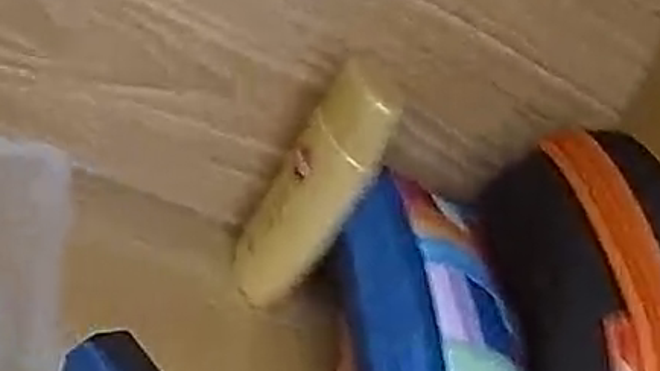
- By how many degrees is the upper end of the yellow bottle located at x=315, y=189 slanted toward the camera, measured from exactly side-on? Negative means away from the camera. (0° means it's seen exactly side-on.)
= 26
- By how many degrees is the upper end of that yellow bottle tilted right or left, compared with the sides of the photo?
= 31 deg right.
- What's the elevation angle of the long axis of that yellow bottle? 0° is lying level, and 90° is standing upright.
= 89 deg.
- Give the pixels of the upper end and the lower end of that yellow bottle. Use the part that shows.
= x=381, y=74 and x=243, y=301
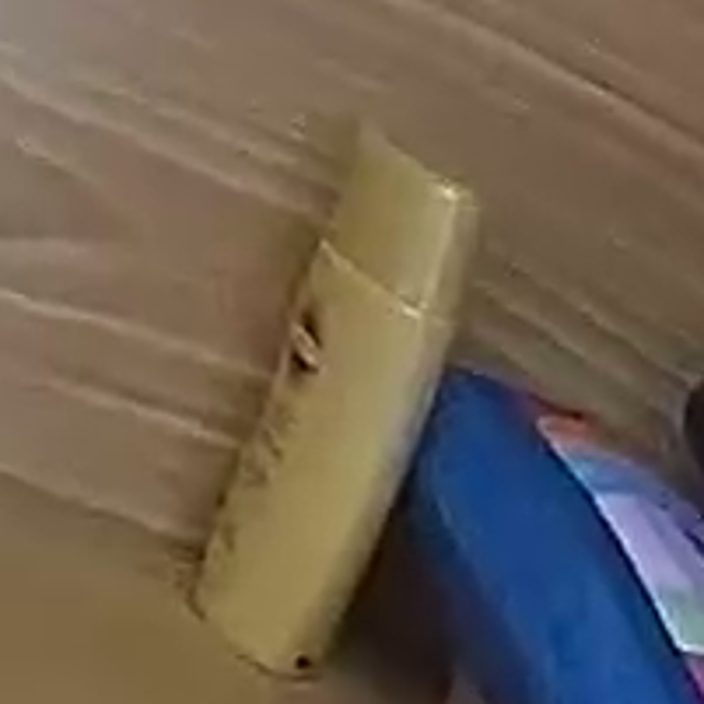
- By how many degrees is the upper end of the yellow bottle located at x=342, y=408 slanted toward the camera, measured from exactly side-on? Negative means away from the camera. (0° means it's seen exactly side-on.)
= 14
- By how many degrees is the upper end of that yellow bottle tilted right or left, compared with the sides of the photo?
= 20 deg right.
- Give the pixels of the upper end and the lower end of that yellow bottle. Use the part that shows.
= x=426, y=159 and x=246, y=653
